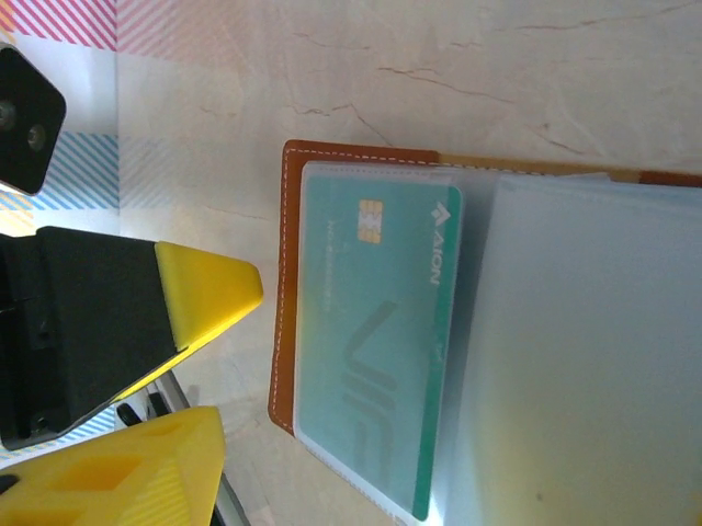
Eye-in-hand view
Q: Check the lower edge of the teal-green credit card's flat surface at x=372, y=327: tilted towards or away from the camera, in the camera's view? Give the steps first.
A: Normal (right, down, forward): x=-0.75, y=0.10, z=-0.66
Result: away from the camera
